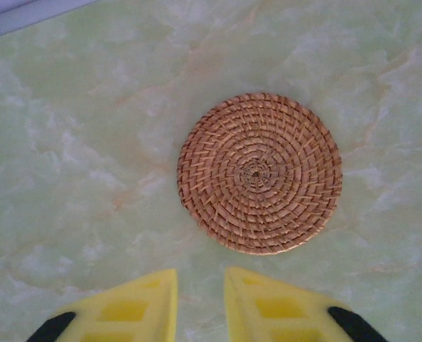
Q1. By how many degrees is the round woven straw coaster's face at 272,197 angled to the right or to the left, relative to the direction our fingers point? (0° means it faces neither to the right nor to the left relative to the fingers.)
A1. 7° left

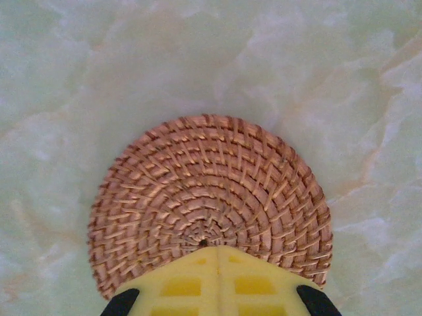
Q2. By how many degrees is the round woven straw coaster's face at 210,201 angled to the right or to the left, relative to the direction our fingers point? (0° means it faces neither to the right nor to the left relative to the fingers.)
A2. 4° left

